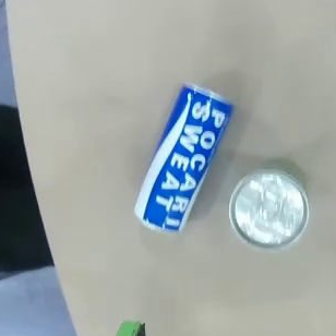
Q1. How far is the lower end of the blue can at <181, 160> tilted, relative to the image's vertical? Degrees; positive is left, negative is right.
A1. 22

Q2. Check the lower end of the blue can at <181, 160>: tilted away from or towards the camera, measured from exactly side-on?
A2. Away.

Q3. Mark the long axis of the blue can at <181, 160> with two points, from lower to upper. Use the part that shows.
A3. <153, 229> and <210, 91>

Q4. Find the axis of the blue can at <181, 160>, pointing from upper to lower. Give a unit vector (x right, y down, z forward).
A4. [-0.36, 0.91, 0.20]

